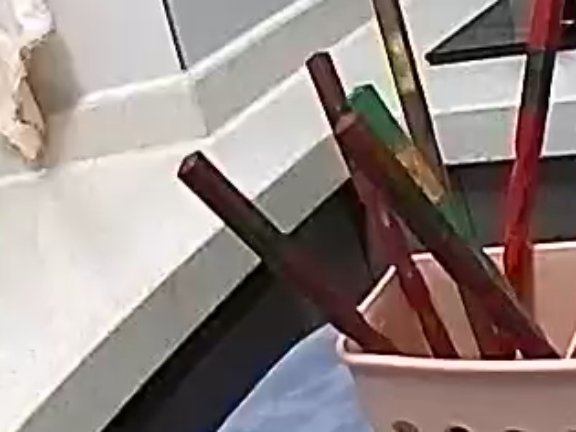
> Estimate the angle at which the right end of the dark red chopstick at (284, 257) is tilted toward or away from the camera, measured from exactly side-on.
27° away from the camera
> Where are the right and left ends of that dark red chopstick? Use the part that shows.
(387, 355) and (183, 157)
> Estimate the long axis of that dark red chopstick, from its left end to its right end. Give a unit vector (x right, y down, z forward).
x=0.65, y=0.63, z=0.43
